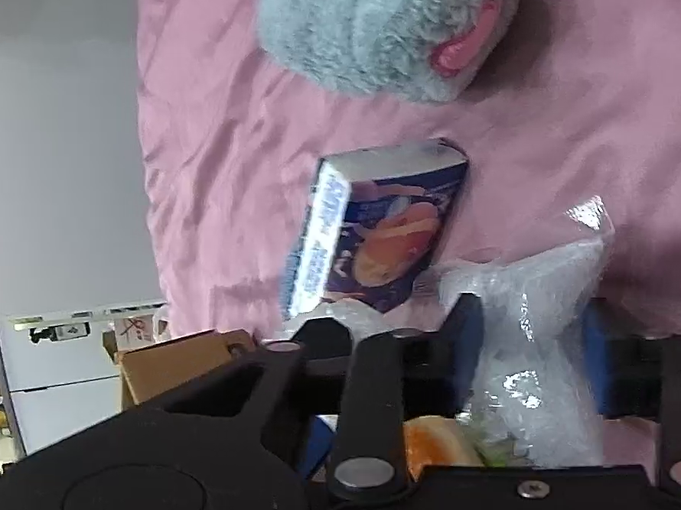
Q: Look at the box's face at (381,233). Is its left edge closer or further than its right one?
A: closer
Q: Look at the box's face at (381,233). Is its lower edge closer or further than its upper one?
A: further
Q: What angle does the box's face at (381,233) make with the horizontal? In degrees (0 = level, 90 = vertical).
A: 87 deg
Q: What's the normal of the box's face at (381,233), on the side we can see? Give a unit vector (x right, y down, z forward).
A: (0.47, 0.60, -0.65)
